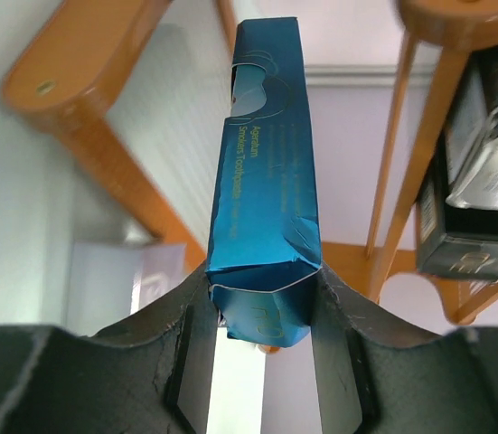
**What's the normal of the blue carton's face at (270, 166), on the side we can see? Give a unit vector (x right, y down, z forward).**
(-0.08, -0.58, -0.81)

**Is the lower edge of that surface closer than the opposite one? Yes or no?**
Yes.

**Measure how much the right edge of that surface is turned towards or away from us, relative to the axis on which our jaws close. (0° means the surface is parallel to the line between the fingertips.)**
Towards us by 2 degrees.

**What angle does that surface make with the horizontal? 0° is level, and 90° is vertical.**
85 degrees.

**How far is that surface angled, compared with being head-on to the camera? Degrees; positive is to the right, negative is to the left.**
-2

